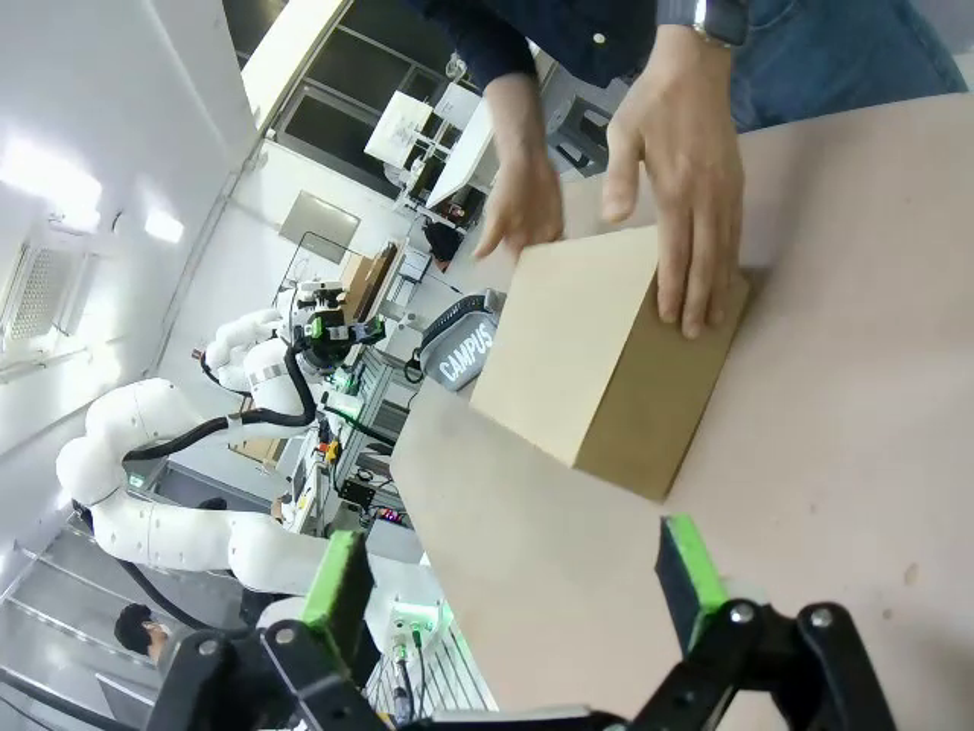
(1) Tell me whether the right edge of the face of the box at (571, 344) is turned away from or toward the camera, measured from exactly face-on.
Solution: toward
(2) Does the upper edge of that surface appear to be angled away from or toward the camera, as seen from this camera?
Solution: away
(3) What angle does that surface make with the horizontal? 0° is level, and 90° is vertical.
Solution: 1°
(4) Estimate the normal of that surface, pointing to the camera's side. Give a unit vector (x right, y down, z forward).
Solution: x=-0.85, y=-0.39, z=-0.35
